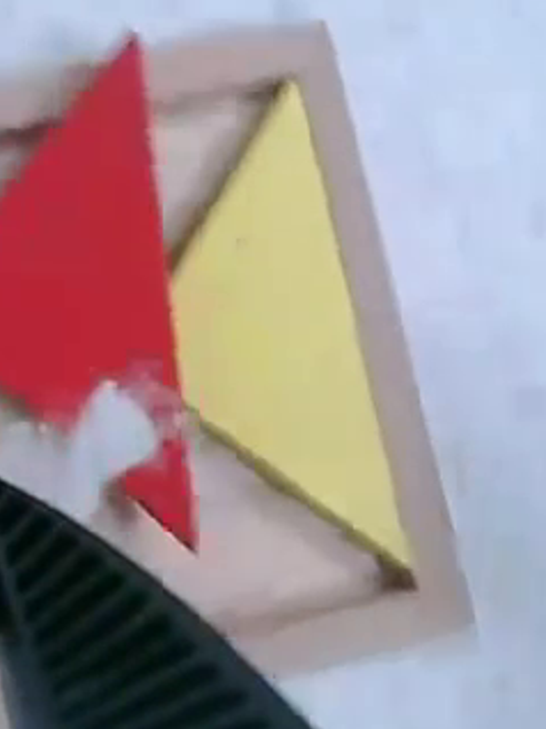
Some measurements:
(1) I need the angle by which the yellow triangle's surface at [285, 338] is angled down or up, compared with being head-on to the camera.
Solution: 4 degrees up
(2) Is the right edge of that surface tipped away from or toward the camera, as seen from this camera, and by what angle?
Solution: 21 degrees away
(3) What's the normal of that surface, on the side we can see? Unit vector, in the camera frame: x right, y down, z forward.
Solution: [0.34, -0.05, -0.94]
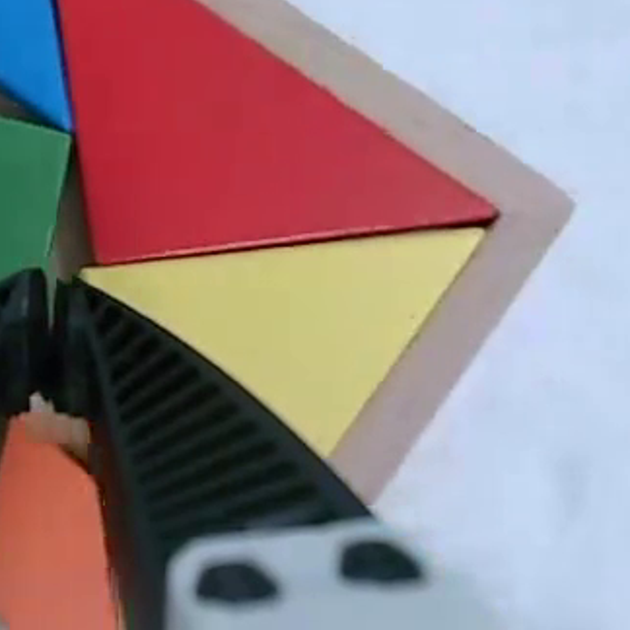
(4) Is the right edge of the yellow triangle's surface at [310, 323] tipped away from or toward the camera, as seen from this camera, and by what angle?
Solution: 14 degrees away
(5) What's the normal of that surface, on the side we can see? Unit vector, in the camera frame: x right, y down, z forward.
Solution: [0.25, -0.05, -0.97]
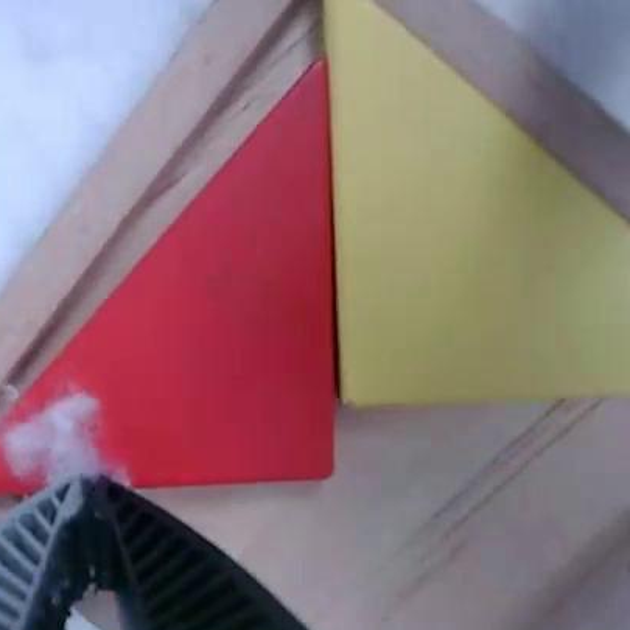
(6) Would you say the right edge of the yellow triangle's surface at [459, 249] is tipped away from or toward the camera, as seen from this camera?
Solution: away
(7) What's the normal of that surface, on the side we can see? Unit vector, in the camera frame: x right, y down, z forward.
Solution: [0.14, 0.09, -0.99]
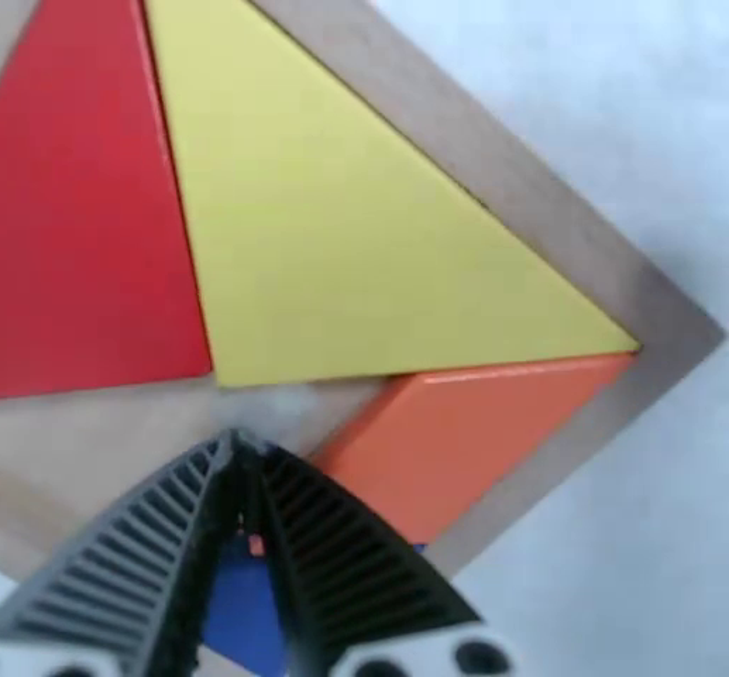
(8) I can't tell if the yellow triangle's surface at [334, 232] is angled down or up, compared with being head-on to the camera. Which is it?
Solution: down
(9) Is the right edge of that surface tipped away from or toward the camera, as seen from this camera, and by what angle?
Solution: 5 degrees away
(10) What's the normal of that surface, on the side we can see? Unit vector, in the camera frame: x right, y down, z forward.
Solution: [0.12, 0.39, -0.91]
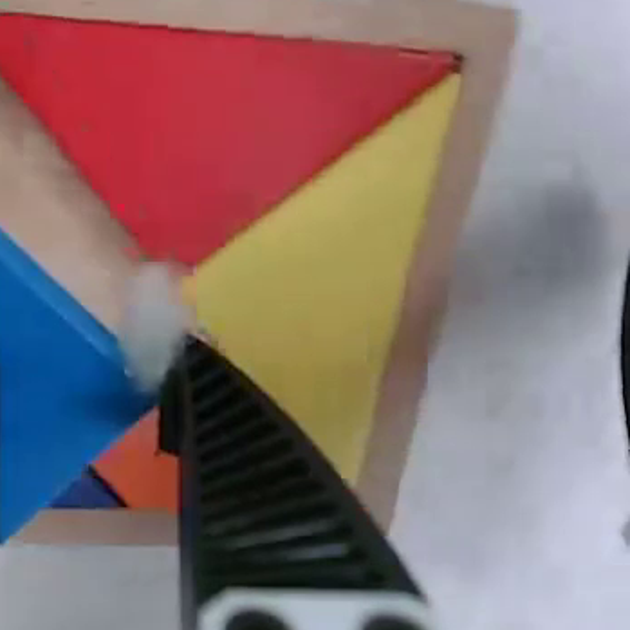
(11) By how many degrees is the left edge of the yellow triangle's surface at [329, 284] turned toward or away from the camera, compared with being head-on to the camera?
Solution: 24 degrees toward
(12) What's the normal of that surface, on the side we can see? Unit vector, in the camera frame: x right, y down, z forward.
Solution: [0.37, 0.36, -0.86]
